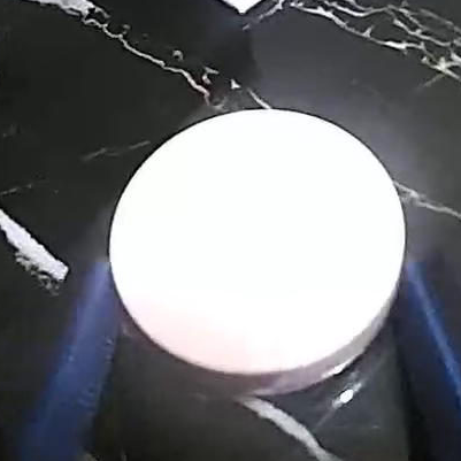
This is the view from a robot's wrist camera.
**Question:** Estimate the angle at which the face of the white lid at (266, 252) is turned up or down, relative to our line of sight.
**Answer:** 24° up.

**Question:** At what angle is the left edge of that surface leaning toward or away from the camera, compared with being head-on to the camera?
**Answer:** 6° away.

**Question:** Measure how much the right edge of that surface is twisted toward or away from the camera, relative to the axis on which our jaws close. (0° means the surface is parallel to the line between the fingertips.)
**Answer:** 6° toward.

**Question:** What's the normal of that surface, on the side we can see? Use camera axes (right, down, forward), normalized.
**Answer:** [-0.14, -0.44, -0.89]

